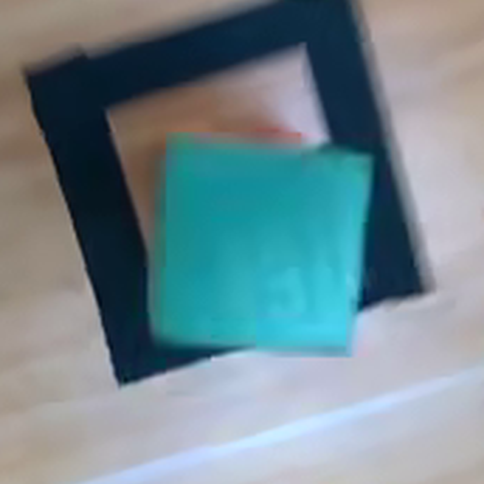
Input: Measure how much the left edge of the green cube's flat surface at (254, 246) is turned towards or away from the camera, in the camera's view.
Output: Towards by 6°
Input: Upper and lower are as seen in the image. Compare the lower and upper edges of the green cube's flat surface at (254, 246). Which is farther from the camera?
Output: Lower
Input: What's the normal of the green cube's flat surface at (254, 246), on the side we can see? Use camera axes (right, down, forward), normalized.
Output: x=0.09, y=0.17, z=-0.98
